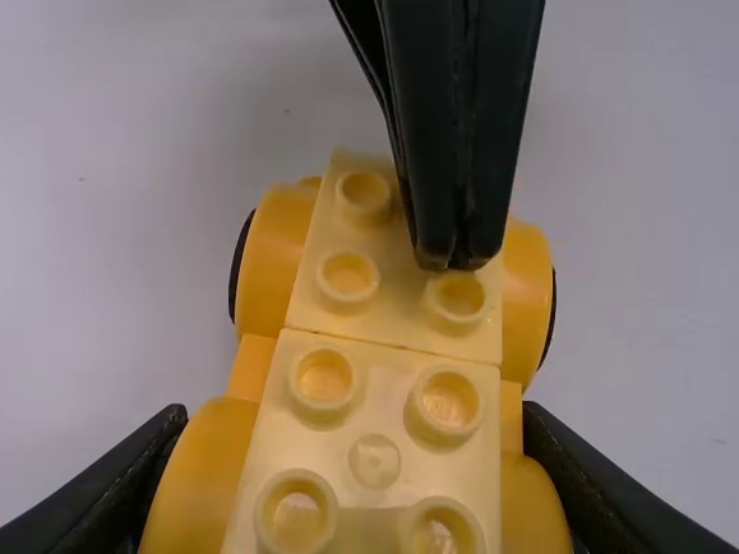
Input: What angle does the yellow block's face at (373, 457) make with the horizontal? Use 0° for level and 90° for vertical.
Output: 5 degrees
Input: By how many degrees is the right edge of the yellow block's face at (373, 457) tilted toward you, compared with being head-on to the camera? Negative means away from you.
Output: -6
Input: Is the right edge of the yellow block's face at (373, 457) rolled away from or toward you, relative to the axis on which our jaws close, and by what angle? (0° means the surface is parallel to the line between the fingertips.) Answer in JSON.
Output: {"direction": "away", "degrees": 3}
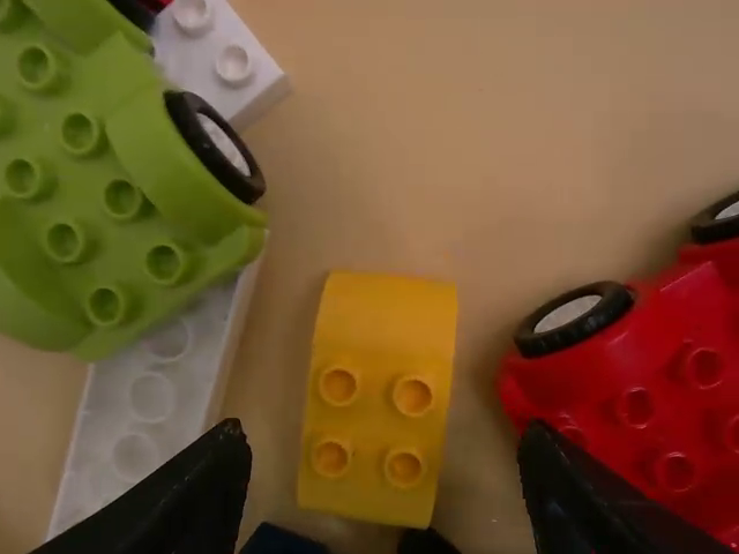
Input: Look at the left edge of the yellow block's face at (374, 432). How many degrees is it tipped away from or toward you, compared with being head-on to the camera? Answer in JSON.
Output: {"direction": "away", "degrees": 7}
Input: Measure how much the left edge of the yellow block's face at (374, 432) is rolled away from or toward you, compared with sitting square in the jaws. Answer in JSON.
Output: {"direction": "away", "degrees": 6}
